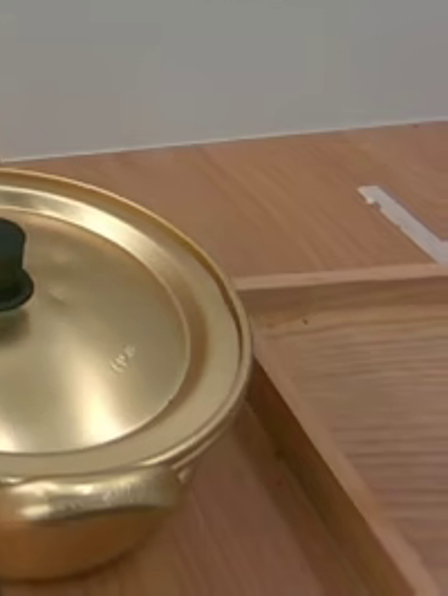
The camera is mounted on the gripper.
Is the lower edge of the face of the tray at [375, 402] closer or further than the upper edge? closer
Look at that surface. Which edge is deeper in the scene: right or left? the right edge
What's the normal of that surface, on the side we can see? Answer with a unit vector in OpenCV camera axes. x=0.14, y=-0.77, z=-0.63
